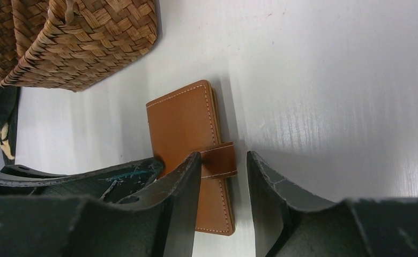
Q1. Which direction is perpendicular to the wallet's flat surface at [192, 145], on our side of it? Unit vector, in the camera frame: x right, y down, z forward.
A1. (-0.65, 0.02, -0.76)

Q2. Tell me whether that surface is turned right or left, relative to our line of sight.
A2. left

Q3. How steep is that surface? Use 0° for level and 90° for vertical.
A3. 1°

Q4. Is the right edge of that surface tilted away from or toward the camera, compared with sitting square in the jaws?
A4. toward

